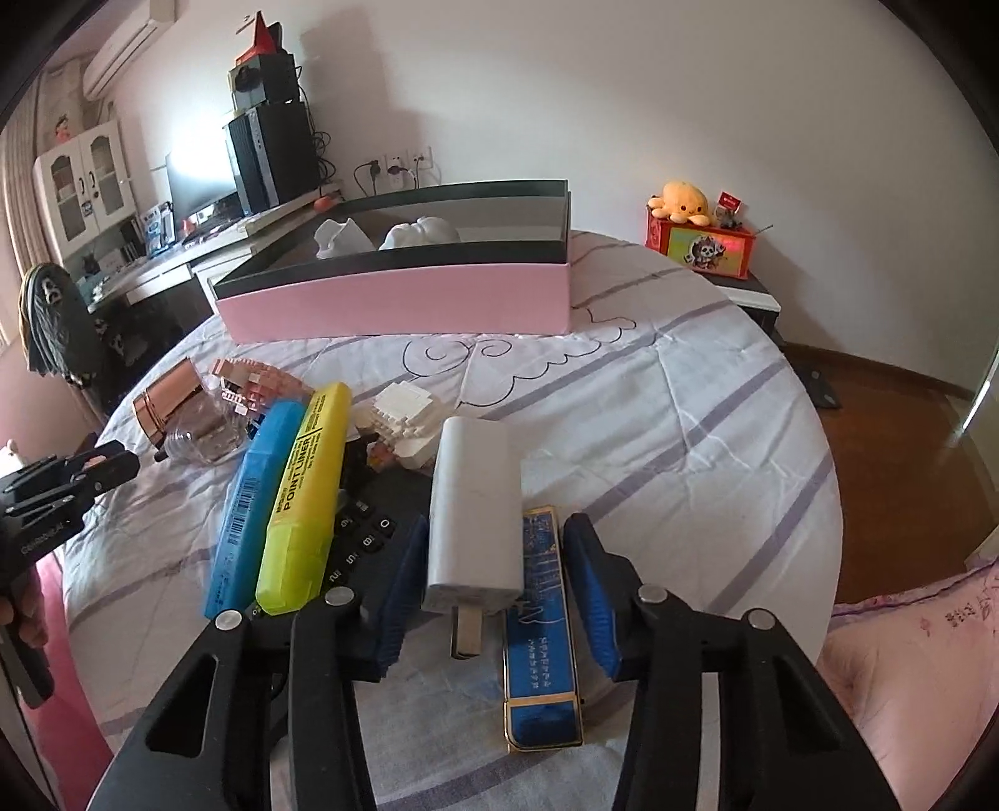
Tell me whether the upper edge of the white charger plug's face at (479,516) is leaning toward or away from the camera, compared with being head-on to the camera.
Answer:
Away.
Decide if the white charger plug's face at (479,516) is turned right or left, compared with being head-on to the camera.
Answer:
Right.
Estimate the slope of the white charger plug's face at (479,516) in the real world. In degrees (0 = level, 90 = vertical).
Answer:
19°.
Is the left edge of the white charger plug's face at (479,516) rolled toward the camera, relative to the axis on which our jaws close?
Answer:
Yes.
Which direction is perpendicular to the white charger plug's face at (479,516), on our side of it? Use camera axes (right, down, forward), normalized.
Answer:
[0.25, -0.69, -0.68]
